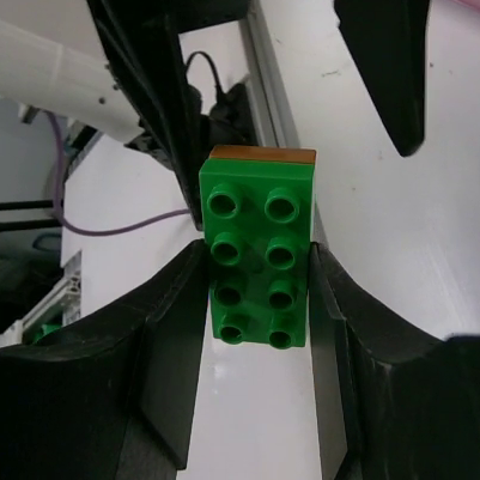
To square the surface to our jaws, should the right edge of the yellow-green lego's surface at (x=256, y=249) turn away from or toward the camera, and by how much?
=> Turn it away from the camera by 6°
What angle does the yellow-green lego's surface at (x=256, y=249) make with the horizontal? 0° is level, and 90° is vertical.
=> 56°
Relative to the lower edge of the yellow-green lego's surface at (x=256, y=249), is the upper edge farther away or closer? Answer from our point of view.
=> Closer
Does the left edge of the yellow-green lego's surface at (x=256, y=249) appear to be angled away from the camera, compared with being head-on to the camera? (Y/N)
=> Y
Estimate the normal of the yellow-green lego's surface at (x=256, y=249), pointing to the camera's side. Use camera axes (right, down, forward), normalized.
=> [-0.18, 0.52, -0.83]
